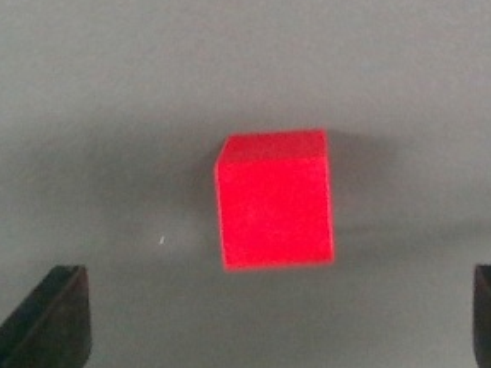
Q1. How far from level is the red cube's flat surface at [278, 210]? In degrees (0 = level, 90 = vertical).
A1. 1°.

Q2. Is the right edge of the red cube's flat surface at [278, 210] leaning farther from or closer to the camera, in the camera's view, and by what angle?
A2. 1° closer.

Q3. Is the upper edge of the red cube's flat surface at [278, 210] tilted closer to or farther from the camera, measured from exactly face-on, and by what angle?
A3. 20° closer.

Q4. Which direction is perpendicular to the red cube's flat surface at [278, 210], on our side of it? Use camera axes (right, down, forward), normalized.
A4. [-0.06, 0.31, -0.95]

